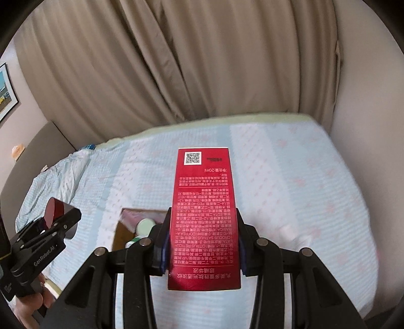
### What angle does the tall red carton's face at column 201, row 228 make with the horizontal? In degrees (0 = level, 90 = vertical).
13°.

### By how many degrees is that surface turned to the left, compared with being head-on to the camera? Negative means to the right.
1

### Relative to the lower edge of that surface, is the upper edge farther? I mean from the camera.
Yes.

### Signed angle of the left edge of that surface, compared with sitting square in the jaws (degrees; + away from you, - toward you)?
1

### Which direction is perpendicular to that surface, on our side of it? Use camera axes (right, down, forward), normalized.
(-0.02, -0.58, -0.81)

